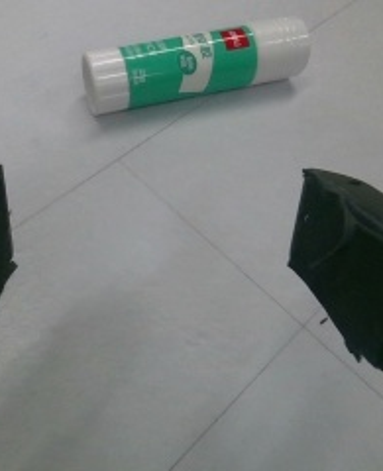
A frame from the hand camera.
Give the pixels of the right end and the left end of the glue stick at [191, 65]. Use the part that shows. [308, 43] and [85, 86]
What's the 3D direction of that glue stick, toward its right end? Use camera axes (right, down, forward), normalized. [0.93, -0.24, 0.29]
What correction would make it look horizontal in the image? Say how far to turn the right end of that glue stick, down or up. turn it 11 degrees down
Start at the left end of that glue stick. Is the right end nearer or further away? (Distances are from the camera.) further away
